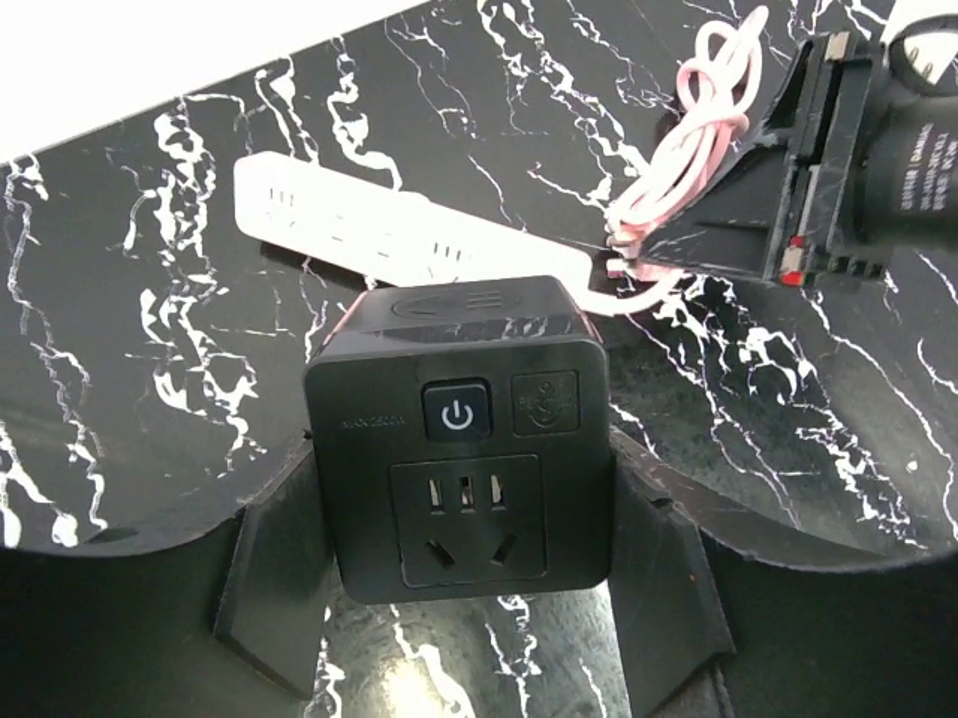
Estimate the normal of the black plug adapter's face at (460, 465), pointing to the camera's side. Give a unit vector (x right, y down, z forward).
x=0.00, y=0.26, z=-0.96
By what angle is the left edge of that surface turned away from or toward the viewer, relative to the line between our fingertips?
0 deg
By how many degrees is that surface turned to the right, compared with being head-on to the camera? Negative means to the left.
-2
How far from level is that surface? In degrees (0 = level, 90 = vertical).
33 deg
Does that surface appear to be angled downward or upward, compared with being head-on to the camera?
downward
